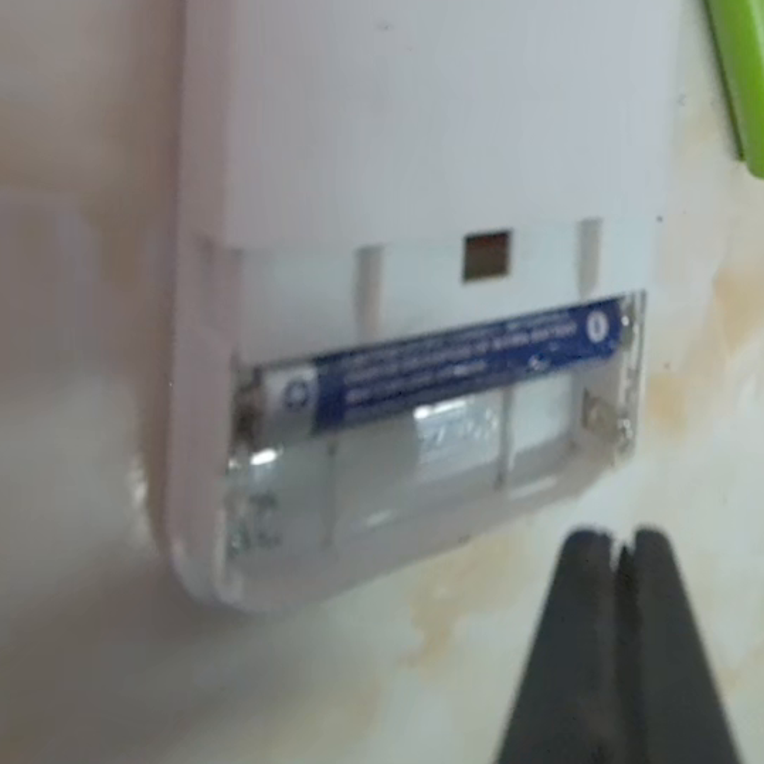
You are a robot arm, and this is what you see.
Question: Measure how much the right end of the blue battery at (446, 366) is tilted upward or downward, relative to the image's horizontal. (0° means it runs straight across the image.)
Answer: up by 14 degrees

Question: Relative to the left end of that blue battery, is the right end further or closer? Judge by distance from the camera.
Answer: further

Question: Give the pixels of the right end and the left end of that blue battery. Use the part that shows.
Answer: (633, 320) and (242, 415)

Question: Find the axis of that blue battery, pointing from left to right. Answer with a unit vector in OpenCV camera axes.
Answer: x=0.88, y=-0.16, z=0.45

